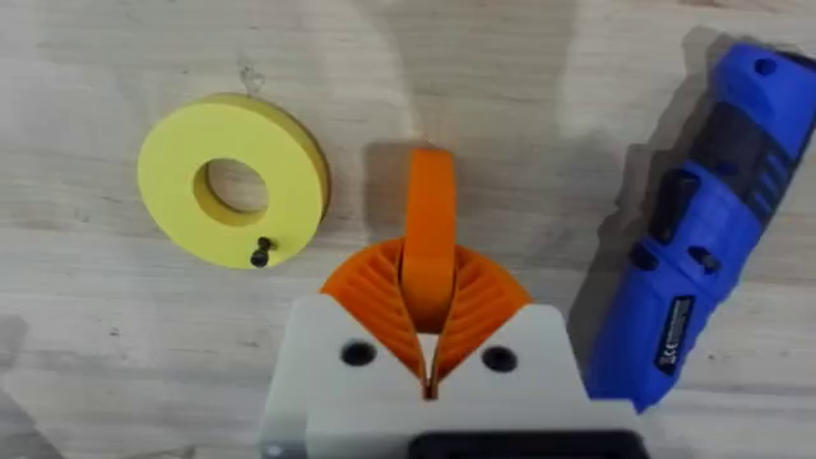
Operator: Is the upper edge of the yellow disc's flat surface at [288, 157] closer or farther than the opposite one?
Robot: Closer
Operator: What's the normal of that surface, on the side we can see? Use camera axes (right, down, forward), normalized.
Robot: [-0.04, 0.50, -0.86]
